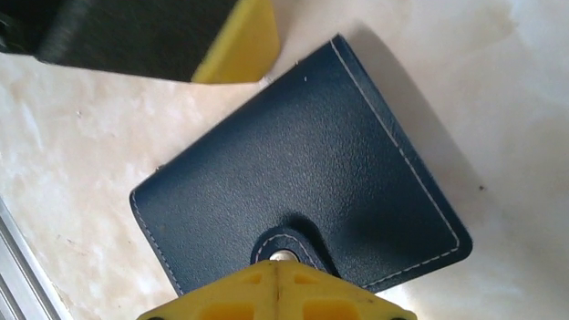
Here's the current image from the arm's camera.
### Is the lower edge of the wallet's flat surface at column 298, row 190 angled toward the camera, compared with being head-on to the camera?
No

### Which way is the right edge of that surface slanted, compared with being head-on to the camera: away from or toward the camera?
Toward the camera

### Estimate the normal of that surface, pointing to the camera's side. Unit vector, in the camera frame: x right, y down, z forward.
(-0.36, 0.12, -0.92)

